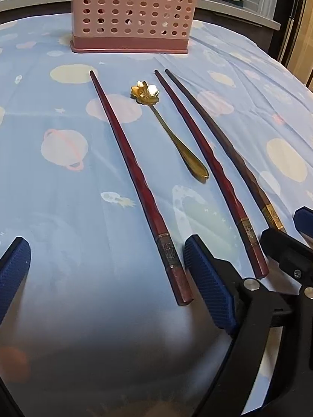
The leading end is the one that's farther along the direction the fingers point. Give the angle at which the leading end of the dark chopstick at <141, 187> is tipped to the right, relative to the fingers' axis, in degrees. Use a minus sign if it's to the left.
-16
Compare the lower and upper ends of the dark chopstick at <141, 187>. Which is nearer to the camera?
lower
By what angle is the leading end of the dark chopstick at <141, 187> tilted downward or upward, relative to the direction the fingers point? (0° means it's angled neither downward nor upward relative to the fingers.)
up by 35°
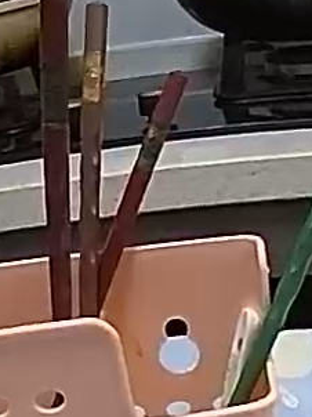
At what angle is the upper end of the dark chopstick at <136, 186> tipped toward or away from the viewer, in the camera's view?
toward by 2°
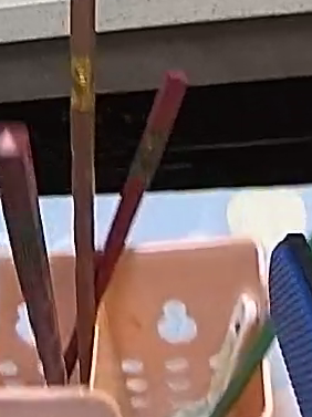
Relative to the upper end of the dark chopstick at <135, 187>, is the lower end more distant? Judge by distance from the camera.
yes
